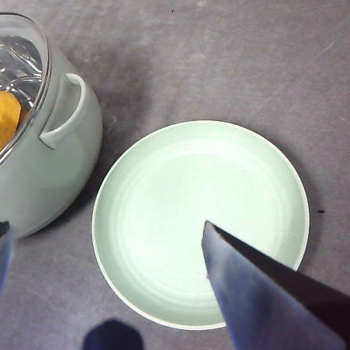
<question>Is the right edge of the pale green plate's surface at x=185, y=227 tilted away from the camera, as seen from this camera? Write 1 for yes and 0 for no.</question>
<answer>0</answer>
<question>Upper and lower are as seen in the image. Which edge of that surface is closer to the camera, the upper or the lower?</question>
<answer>Lower.</answer>
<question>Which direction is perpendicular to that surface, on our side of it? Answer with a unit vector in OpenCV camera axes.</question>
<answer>(-0.27, -0.38, -0.89)</answer>
